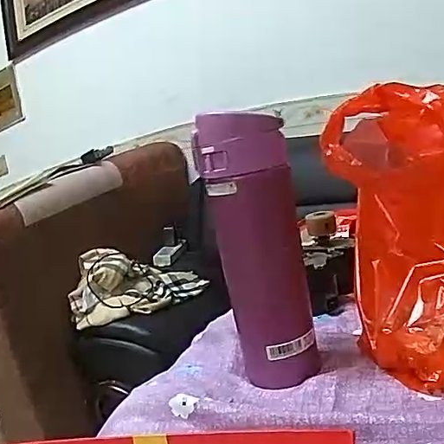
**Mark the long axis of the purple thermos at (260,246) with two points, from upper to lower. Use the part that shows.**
(236,106) and (287,388)

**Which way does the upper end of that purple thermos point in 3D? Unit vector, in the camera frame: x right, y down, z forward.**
[-0.20, -0.96, -0.18]

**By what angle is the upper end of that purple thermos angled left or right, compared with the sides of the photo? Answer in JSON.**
{"direction": "left", "degrees": 10}

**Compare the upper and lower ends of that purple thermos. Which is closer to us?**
the upper end

